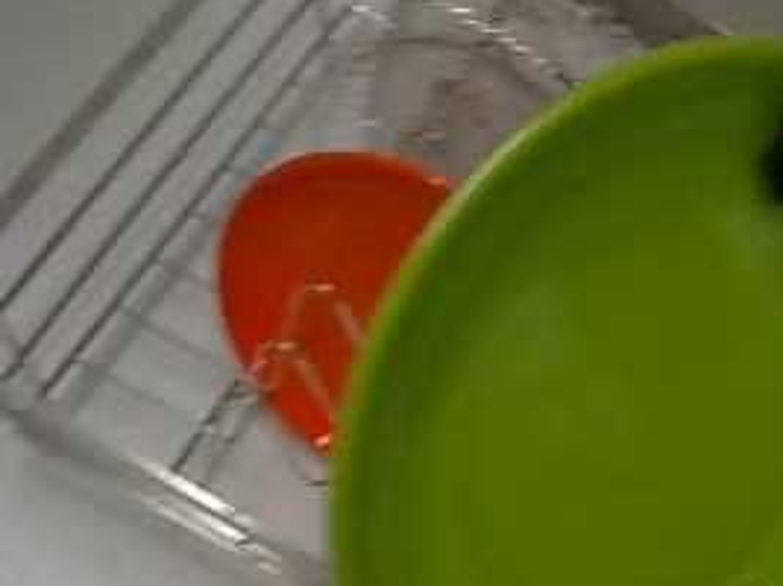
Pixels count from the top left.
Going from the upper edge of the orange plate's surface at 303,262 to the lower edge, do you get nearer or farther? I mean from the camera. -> farther
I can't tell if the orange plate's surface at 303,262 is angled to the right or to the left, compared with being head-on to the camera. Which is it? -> left
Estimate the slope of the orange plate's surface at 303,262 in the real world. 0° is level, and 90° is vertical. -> 70°
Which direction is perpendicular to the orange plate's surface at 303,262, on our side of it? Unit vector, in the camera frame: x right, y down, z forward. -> [-0.40, 0.50, -0.77]
